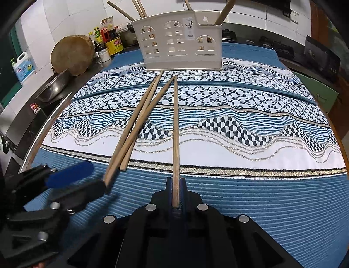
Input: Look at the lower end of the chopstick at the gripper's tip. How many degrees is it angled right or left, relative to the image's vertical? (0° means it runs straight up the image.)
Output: 0°
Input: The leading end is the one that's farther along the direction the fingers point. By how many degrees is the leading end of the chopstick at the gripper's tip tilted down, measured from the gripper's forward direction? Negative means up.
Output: -40
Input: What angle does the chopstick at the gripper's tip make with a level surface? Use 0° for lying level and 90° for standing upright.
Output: 2°
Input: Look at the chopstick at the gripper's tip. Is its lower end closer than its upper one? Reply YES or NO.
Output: YES
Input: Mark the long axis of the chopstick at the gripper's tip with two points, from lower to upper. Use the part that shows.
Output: 176,208 and 175,75
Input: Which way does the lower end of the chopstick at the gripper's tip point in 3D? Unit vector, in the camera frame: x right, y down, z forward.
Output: (0.00, 0.75, -0.66)
